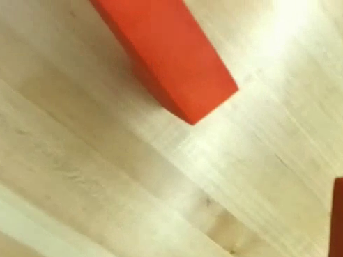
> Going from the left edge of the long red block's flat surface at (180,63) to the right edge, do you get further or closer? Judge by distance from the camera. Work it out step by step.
Normal (right, down, forward): x=0.25, y=0.17, z=-0.95
Result: Further.
